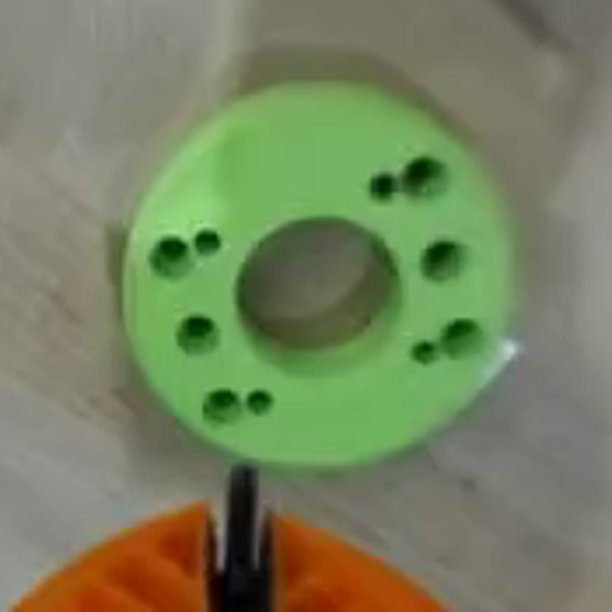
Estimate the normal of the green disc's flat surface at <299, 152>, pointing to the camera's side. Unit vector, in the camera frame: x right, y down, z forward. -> (0.06, 0.36, -0.93)
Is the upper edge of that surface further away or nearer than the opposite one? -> nearer
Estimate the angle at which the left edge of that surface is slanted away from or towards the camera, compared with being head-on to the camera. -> 3° towards the camera
